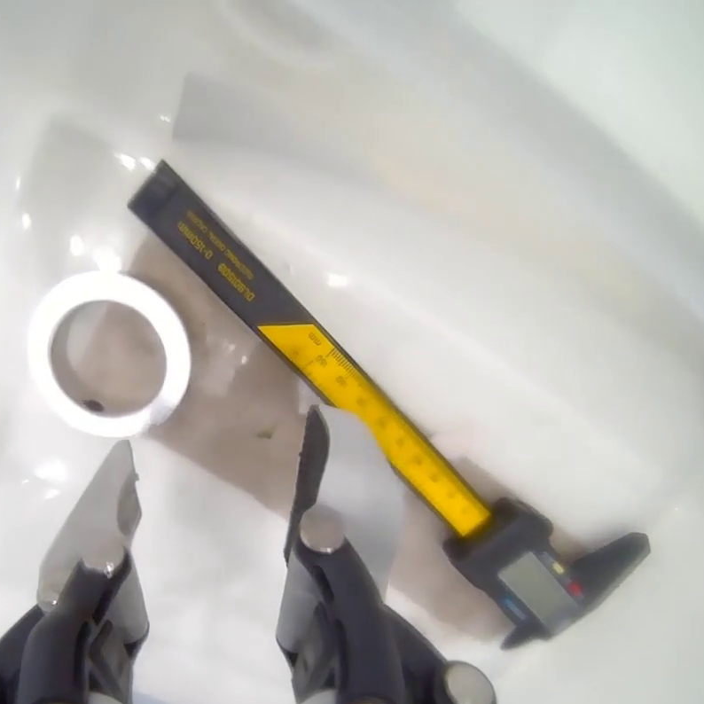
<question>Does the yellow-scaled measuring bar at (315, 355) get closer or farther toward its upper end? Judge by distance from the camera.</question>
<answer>Closer.</answer>
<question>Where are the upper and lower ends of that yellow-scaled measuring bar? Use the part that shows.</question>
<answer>(142, 185) and (483, 526)</answer>
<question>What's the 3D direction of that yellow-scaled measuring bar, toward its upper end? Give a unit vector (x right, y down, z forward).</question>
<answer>(-0.66, -0.69, -0.30)</answer>
